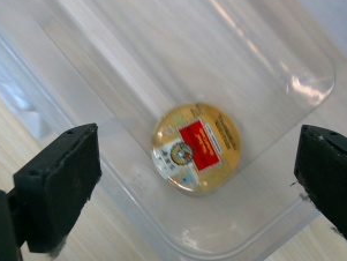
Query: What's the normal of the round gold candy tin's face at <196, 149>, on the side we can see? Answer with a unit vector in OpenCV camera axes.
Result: (-0.05, 0.04, -1.00)
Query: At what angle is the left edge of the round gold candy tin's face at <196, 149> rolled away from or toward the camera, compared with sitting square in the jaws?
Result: 3° away
